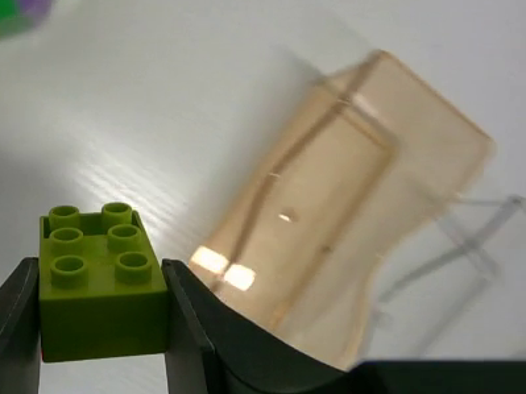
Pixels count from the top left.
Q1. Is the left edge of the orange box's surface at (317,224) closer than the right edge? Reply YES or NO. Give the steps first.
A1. Normal (right, down, forward): (0.39, 0.05, -0.92)
Result: YES

